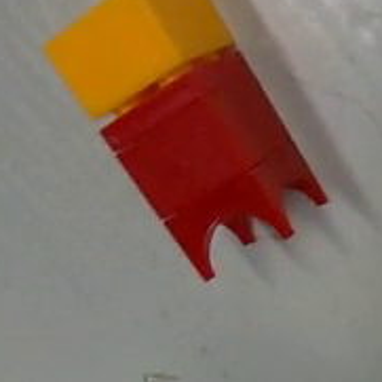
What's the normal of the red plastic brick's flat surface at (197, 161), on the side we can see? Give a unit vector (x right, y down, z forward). [-0.35, 0.24, -0.90]
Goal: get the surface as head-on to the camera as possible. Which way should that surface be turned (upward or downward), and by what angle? turn it 13° upward
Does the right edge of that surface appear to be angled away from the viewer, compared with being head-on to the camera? no
